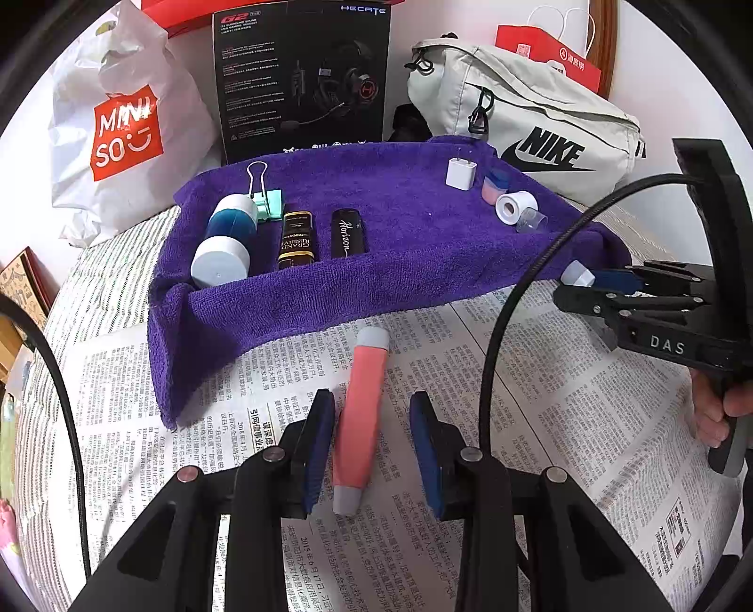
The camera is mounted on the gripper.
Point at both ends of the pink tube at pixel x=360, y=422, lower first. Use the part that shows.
x=345, y=516 and x=375, y=326
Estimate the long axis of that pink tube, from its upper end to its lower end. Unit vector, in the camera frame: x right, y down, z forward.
(-0.12, 0.75, -0.65)
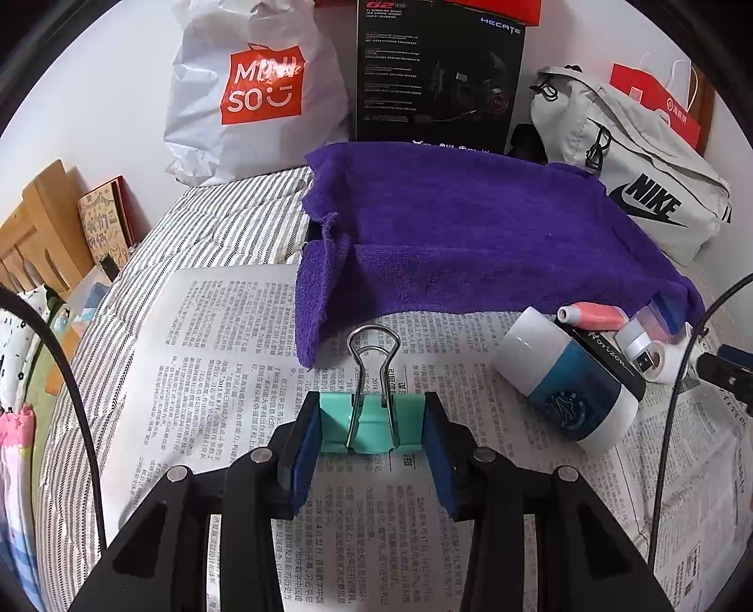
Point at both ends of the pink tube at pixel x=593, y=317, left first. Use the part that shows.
x=557, y=313 and x=628, y=321
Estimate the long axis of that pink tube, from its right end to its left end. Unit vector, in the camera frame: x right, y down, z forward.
(-0.97, -0.04, -0.25)
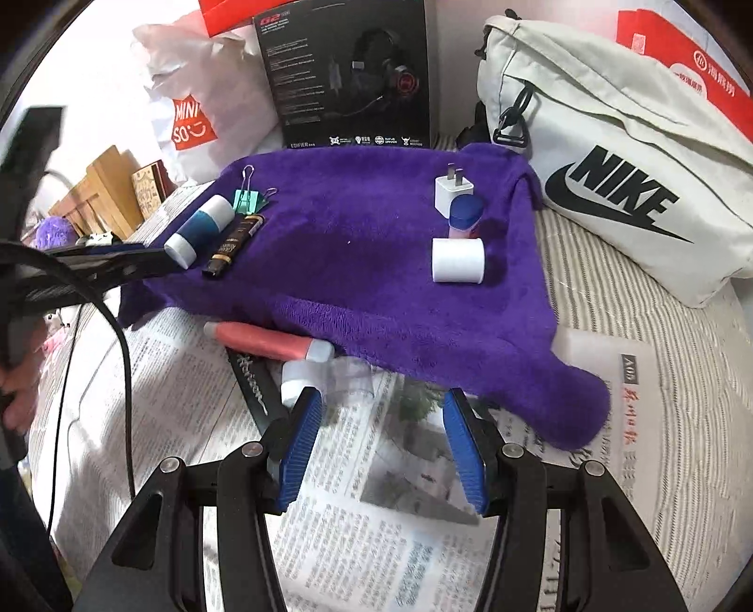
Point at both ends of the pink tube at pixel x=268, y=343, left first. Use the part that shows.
x=204, y=329 and x=333, y=355
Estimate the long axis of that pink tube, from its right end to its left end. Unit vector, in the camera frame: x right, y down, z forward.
(-0.99, -0.16, 0.05)
